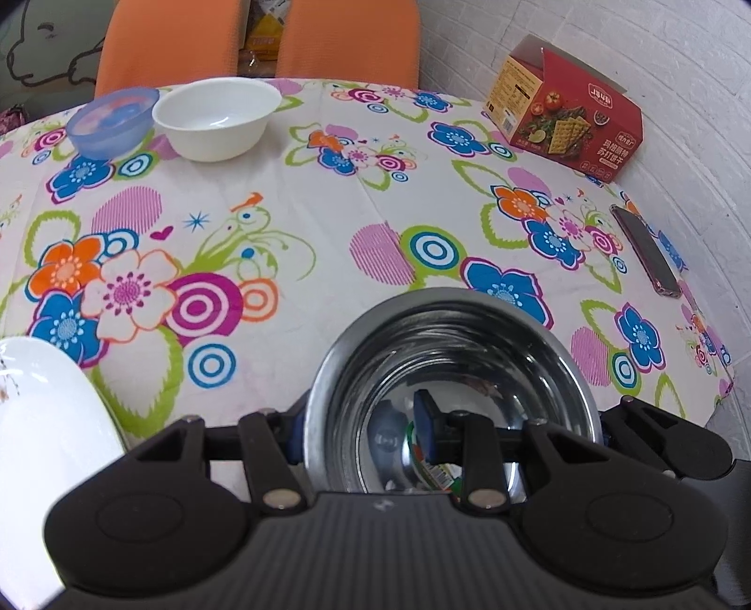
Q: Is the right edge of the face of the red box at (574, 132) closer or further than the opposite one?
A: Further
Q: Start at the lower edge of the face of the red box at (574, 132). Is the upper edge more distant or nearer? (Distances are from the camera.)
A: Nearer
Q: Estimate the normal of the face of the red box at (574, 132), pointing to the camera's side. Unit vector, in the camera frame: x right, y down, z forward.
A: (0.08, 0.83, -0.56)
